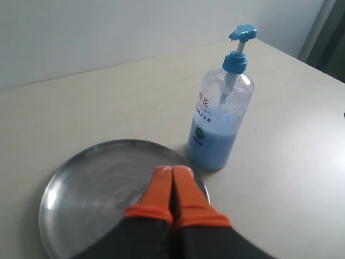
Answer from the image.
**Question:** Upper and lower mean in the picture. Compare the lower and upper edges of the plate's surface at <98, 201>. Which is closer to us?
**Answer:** Lower.

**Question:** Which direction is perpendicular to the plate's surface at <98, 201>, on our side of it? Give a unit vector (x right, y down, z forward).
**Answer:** [0.17, -0.73, -0.66]

